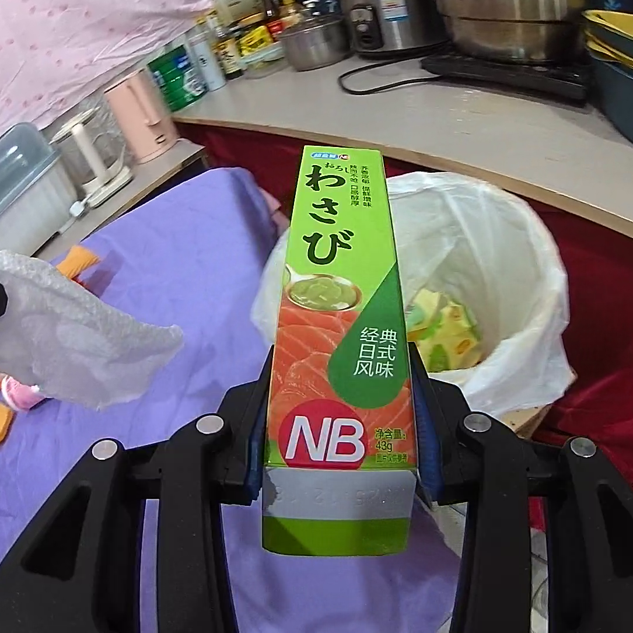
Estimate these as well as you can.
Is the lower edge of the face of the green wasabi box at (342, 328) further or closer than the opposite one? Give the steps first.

Normal (right, down, forward): (0.02, -0.52, -0.85)
Result: Closer.

